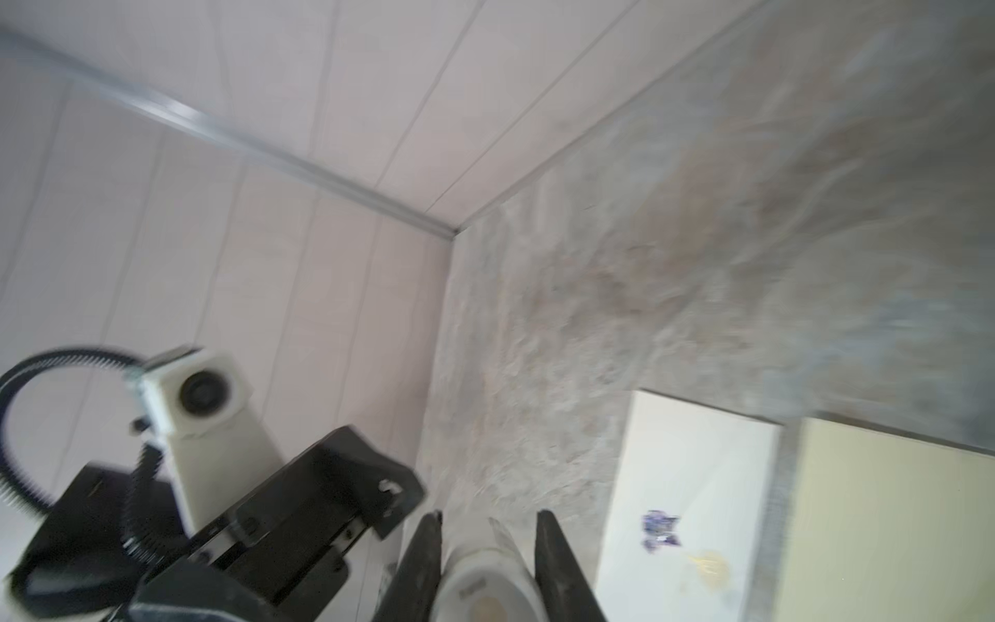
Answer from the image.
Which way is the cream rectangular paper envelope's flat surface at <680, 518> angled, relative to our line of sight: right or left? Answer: Left.
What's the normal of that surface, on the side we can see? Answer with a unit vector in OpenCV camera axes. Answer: (-0.82, -0.26, -0.51)
